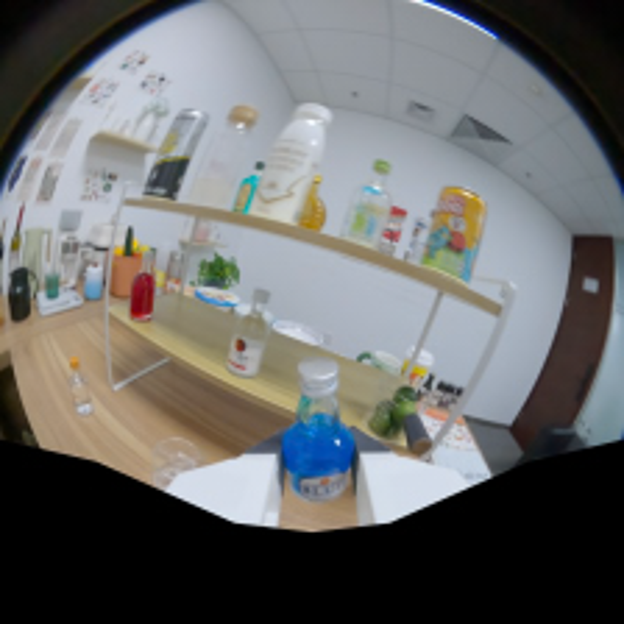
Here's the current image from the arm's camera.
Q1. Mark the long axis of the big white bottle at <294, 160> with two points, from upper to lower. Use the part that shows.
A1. <318, 105> and <273, 219>

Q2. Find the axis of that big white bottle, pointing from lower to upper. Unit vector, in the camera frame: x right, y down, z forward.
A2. [0.30, -0.94, -0.17]

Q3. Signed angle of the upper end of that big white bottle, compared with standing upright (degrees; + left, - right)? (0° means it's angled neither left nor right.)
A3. -1

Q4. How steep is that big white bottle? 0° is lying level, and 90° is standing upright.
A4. 86°

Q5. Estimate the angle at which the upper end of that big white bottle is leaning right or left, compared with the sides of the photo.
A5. 22° right

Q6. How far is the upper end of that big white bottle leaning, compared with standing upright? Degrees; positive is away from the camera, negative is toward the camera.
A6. 4

